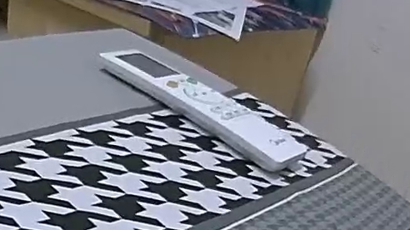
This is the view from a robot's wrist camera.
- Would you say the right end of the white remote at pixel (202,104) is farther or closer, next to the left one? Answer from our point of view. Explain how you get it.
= Ends: right (298,166); left (103,49)
Axis, left to right (right, down, forward): (0.75, 0.45, -0.49)
Result: closer
